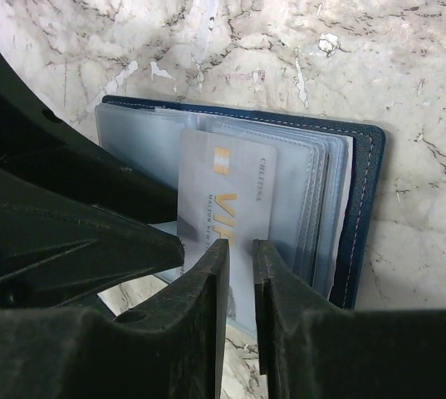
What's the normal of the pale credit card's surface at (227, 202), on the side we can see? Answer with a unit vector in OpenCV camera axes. (-0.60, 0.18, -0.78)
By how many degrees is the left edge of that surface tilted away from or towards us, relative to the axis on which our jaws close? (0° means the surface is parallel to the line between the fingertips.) 32 deg away
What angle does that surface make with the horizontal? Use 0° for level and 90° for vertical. 5 deg
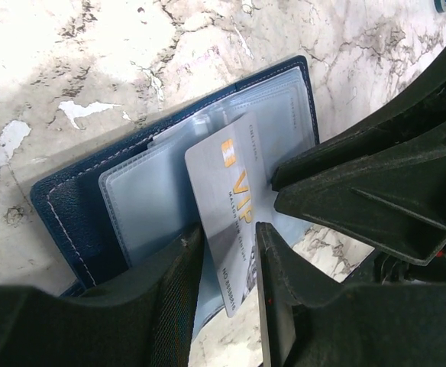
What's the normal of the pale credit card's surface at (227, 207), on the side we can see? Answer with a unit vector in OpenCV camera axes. (0.75, 0.12, -0.65)
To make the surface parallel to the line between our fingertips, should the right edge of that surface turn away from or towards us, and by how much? Turn it 51 deg towards us
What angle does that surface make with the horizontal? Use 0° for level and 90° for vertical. 5 deg
